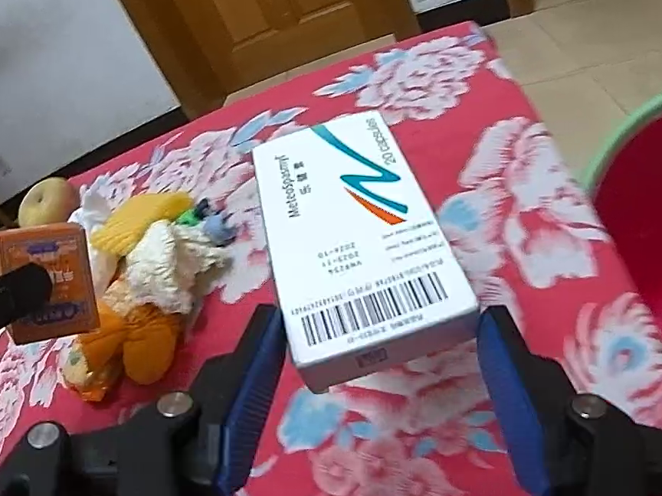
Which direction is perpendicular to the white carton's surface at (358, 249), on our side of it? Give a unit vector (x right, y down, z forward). x=-0.22, y=-0.58, z=-0.78
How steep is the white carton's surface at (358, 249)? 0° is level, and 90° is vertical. 12 deg
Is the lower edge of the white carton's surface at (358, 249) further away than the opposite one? no
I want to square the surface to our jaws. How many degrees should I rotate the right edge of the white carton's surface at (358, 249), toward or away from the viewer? turn it 8 deg away from the viewer
